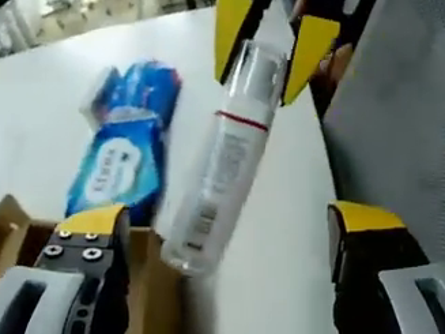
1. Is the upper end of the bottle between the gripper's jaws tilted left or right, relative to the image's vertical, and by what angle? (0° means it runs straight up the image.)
20 degrees right
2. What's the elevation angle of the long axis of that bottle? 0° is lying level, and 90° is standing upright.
30 degrees
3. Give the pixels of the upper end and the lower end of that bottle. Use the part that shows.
(270, 46) and (186, 274)
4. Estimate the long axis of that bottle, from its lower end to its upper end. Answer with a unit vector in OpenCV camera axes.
[0.34, -0.94, -0.02]
